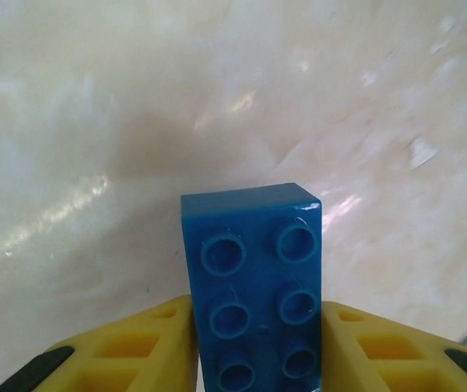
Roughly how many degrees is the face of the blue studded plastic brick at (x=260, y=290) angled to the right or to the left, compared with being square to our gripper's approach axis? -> Right by 11°
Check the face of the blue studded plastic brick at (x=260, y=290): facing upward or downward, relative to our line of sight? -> Down
